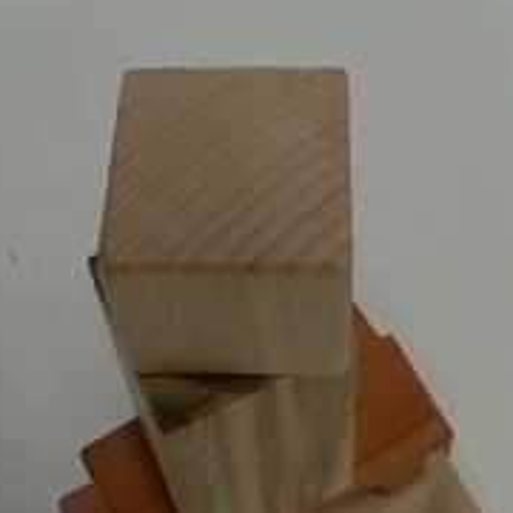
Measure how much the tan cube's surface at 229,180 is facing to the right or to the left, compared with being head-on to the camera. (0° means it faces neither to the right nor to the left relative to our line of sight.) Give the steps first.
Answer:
Normal (right, down, forward): [-0.06, -0.44, -0.90]
Result: left by 5°
